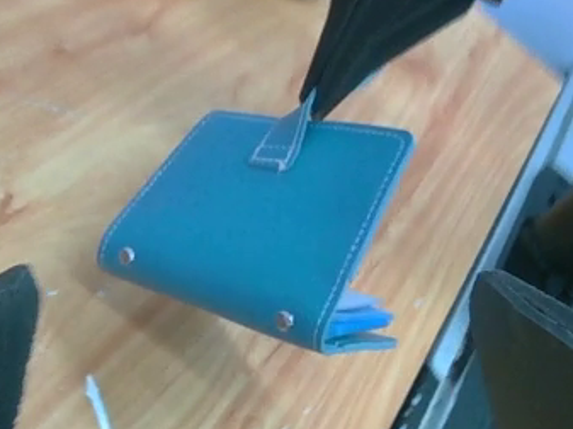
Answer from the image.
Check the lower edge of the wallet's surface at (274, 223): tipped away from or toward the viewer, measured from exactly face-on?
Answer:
Toward the viewer
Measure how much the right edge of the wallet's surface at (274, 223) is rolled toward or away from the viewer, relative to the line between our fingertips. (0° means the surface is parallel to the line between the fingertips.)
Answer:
23° toward the viewer
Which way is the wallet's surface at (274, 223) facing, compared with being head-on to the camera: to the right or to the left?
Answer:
To the left
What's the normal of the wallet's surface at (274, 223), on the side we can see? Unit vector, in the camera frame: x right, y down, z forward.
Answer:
[-0.36, -0.53, -0.77]
